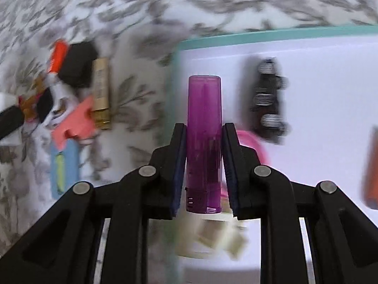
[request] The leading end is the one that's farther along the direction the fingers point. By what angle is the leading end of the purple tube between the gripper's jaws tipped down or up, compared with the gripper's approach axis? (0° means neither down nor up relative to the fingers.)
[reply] Up by 53°
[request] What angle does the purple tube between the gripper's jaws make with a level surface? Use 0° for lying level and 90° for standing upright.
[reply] 6°
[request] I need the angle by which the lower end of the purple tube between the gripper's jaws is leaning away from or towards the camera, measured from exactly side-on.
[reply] Towards by 3°
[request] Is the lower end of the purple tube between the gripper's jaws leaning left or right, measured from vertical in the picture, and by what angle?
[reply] 0°
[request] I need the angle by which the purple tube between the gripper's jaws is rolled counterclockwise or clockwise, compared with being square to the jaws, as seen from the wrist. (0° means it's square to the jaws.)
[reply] 0°
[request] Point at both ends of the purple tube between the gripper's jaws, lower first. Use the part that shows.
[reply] 204,213 and 204,75
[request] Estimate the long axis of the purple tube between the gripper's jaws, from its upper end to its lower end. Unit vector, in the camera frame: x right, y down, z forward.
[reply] x=-0.02, y=1.00, z=-0.06
